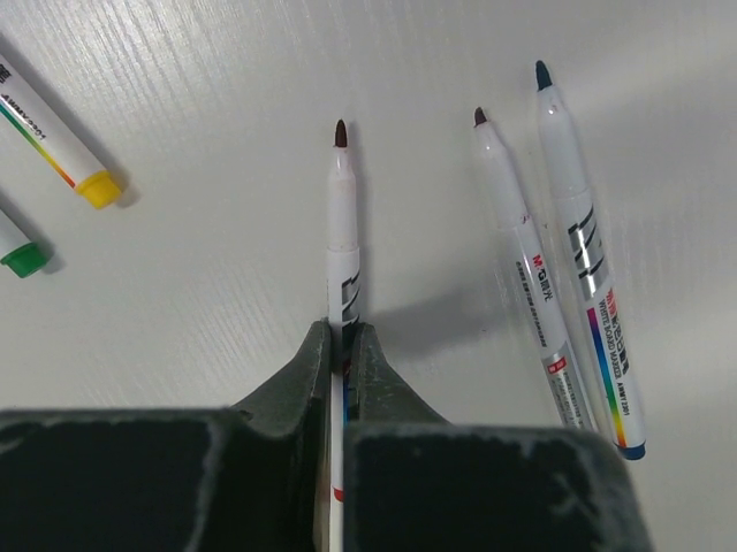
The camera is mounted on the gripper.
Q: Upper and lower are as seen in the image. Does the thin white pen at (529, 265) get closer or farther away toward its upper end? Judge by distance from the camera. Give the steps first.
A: Ends: upper (479, 107); lower (581, 431)
Axis, lower to upper (right, down, forward): x=-0.38, y=-0.88, z=-0.28
Result: Closer.
